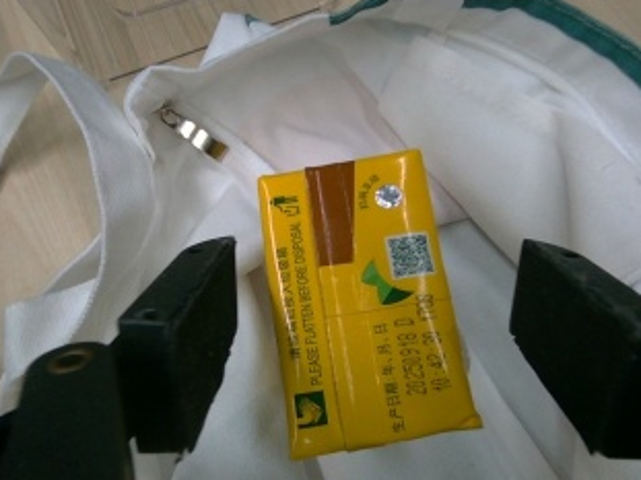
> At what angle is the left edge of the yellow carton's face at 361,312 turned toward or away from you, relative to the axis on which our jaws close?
Away from me by 4°.
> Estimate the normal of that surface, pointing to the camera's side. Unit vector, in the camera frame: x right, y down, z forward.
(-0.08, -0.25, -0.97)
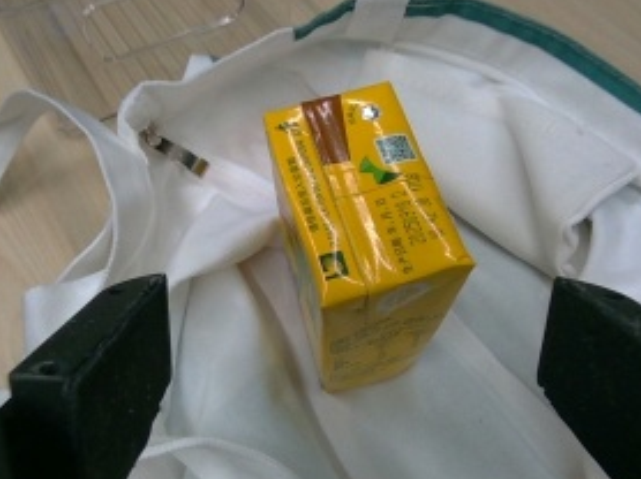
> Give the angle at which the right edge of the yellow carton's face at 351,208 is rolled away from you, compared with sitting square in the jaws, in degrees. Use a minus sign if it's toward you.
-4
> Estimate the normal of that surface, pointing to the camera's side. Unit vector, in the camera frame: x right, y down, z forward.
(-0.03, -0.46, -0.89)
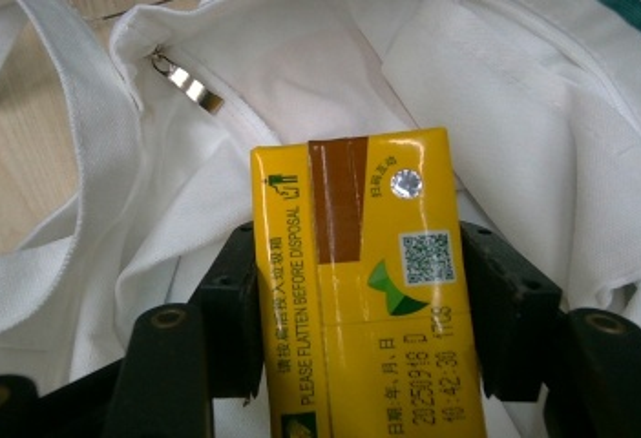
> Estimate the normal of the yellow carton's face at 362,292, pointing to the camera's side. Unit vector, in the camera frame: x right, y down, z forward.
(-0.02, -0.14, -0.99)
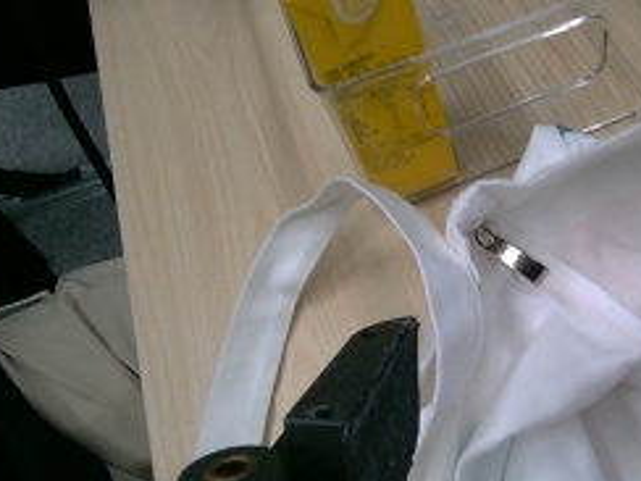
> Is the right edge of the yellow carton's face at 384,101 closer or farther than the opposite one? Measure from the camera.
Farther.
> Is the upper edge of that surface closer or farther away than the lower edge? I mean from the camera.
Closer.
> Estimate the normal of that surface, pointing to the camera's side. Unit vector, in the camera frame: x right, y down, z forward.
(0.22, 0.70, -0.68)
